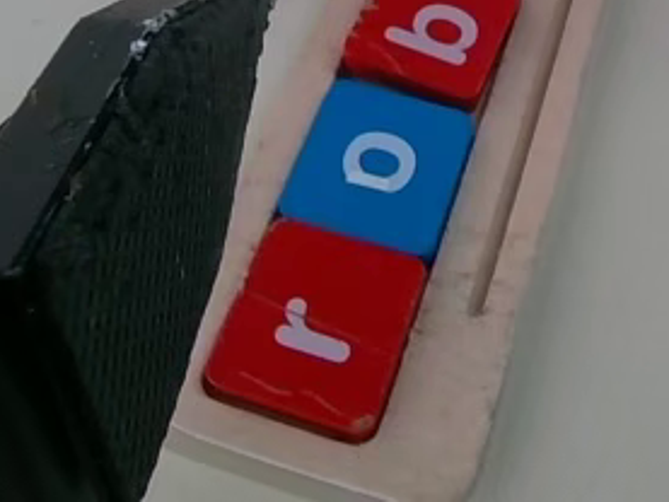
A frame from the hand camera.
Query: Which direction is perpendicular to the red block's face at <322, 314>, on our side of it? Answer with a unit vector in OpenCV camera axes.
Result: x=-0.10, y=-0.32, z=-0.94
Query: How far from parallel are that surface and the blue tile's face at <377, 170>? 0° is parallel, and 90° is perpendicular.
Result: 2°
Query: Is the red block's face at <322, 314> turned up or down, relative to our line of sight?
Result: up
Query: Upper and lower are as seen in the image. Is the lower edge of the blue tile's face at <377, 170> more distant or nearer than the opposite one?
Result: nearer
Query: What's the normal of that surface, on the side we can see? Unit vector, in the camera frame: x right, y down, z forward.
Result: x=-0.10, y=-0.34, z=-0.93
